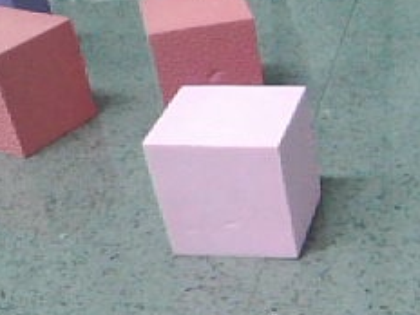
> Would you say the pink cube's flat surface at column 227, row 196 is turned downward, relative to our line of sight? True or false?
true
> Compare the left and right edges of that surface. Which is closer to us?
right
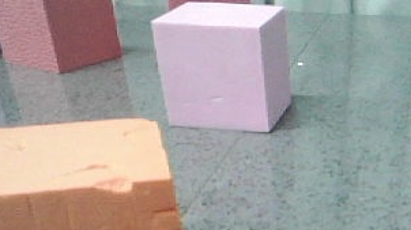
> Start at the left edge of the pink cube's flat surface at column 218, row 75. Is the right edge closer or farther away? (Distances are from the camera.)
closer
